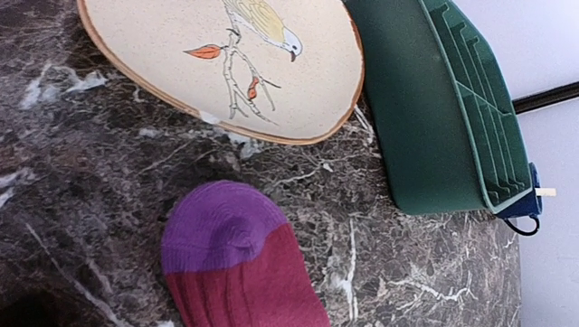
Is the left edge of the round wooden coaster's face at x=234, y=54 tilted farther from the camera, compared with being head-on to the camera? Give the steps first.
Normal (right, down, forward): (0.60, -0.29, -0.75)
Result: No
